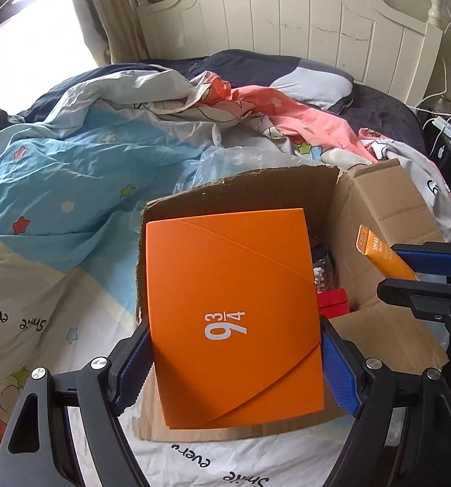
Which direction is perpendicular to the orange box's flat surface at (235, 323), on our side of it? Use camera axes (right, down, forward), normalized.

[-0.02, -0.25, -0.97]

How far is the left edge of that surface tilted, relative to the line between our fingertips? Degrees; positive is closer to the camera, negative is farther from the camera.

1

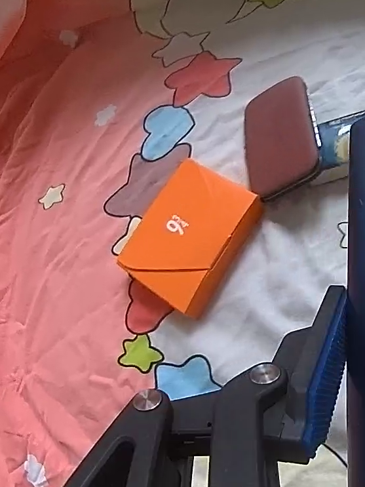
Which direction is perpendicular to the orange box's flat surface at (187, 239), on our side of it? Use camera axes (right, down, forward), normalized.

[-0.41, -0.36, -0.84]

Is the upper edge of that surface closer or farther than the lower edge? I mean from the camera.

Farther

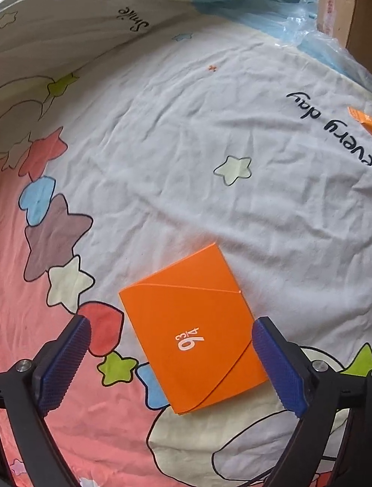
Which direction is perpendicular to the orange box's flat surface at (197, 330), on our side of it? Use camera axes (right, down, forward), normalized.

[-0.16, -0.23, -0.96]

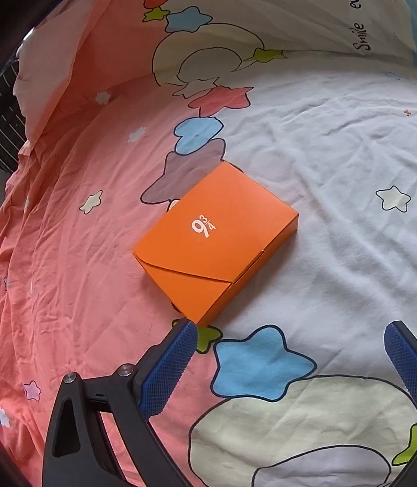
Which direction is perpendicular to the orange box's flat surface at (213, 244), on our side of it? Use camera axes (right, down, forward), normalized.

[-0.29, -0.36, -0.89]

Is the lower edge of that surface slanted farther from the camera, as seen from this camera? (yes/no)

No

